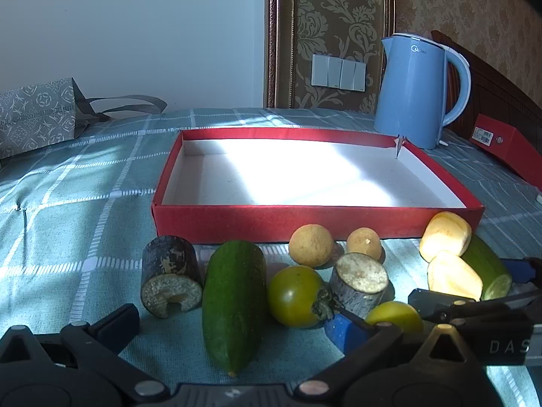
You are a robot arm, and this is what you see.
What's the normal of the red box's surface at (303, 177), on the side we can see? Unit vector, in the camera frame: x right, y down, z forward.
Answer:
[0.10, -0.82, -0.56]
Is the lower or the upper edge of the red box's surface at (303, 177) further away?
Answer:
Upper
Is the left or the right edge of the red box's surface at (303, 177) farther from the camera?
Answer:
Right
